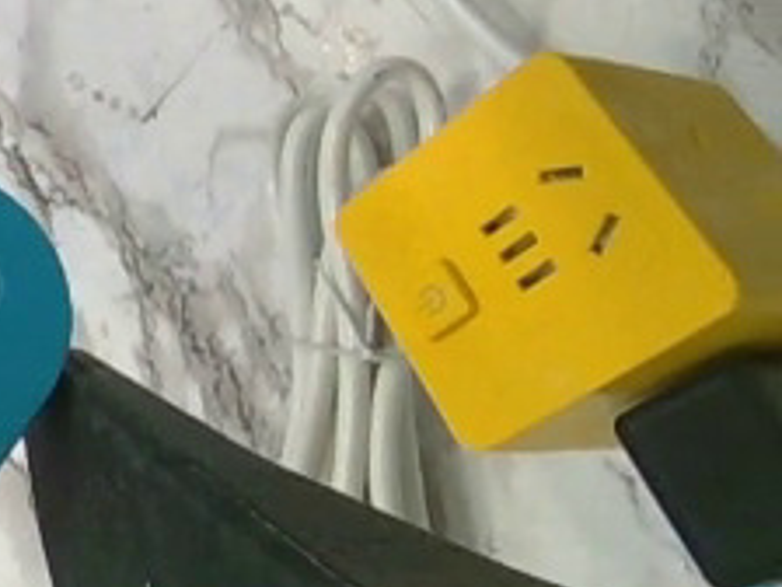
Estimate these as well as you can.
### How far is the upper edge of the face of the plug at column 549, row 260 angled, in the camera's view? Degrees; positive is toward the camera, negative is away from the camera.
-4

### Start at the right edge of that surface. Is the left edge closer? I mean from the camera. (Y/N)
N

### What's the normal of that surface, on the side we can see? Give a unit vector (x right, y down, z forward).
(-0.54, -0.04, -0.84)

